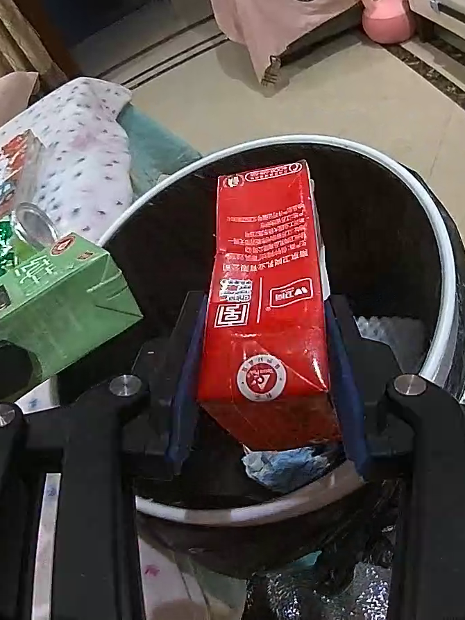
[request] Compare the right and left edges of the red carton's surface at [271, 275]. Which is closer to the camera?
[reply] the right edge
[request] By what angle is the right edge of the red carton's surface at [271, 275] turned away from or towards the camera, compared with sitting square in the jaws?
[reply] towards the camera by 12 degrees
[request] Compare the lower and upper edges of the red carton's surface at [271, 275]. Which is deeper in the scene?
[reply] the upper edge
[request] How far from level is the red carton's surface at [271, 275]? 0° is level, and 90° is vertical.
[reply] 10 degrees
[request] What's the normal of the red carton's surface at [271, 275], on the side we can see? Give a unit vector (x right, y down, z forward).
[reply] (-0.25, -0.52, -0.82)
